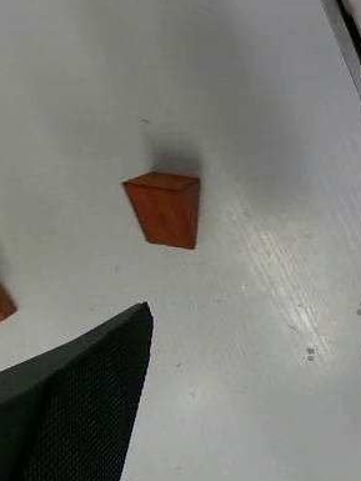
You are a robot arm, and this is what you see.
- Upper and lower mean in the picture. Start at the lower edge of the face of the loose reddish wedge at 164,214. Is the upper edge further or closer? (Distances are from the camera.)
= Closer
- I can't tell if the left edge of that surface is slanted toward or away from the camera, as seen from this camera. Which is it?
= Away
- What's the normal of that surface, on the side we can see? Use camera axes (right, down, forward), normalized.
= x=-0.10, y=0.78, z=-0.62
